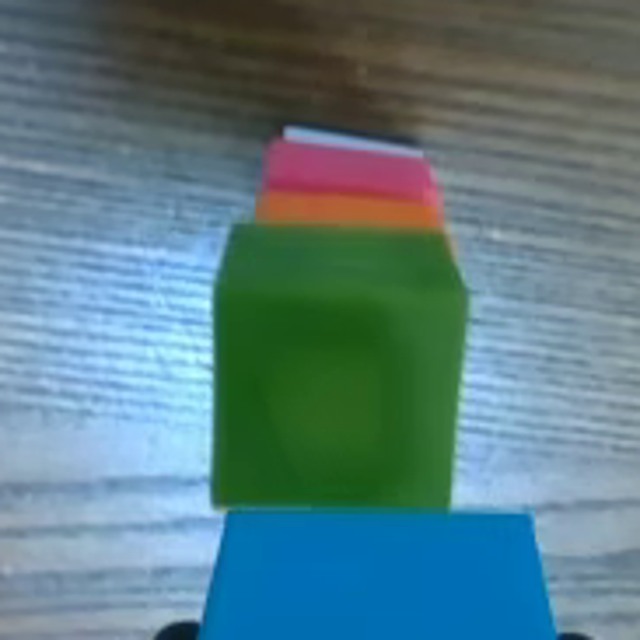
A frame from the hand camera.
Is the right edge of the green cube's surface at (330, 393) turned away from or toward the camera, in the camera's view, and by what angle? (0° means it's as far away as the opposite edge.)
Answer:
Toward the camera by 1 degree.
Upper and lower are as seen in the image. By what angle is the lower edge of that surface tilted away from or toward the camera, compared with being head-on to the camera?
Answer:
Away from the camera by 20 degrees.
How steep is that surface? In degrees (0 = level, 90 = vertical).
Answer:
2 degrees.
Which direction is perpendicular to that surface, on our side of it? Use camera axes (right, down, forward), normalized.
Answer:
x=-0.02, y=0.28, z=-0.96
